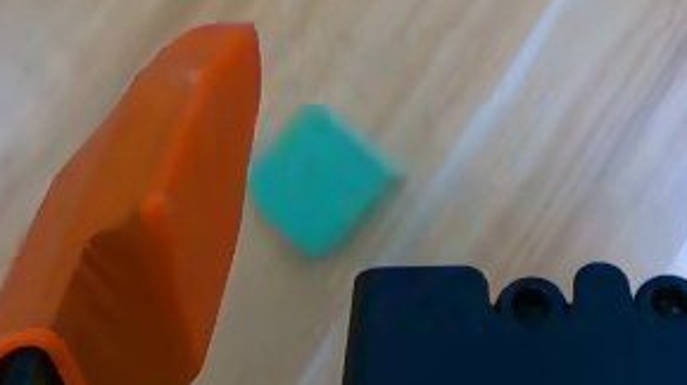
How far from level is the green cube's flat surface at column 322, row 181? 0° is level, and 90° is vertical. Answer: 2 degrees
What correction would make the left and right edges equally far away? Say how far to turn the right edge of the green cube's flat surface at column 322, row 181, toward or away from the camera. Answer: Turn it away from the camera by 13 degrees
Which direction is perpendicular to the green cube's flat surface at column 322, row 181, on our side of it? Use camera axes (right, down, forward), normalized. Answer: (-0.21, 0.00, -0.98)
